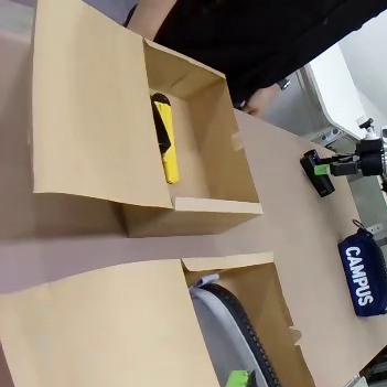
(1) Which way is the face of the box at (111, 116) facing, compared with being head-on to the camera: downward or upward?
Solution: up
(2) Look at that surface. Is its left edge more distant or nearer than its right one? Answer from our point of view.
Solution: nearer
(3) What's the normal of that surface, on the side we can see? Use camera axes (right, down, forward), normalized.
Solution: (0.80, -0.35, -0.49)
